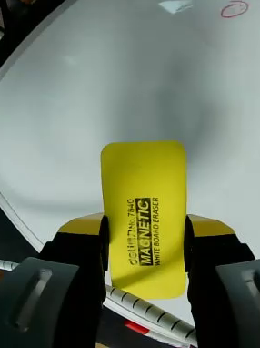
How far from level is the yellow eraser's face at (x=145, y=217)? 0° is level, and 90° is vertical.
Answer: 7°
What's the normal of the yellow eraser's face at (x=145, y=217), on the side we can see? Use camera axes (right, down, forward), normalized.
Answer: (-0.11, 0.05, -0.99)
